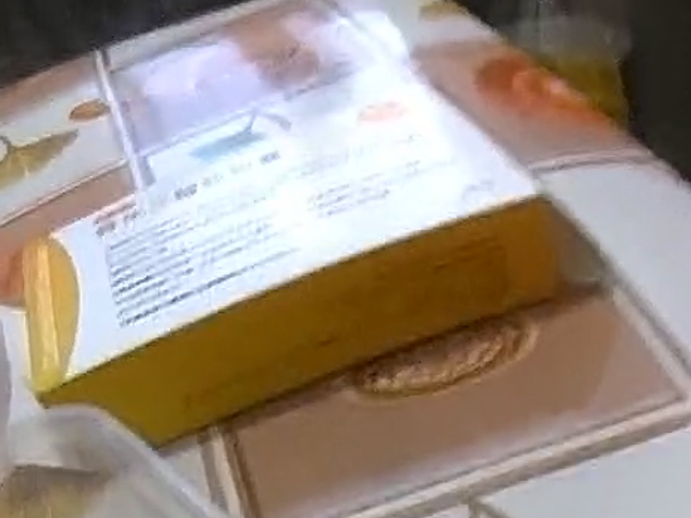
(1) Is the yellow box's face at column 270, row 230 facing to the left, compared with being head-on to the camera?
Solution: Yes.
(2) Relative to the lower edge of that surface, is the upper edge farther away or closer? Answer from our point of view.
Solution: Farther away.
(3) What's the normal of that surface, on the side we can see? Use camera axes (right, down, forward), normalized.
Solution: x=-0.28, y=-0.78, z=-0.56
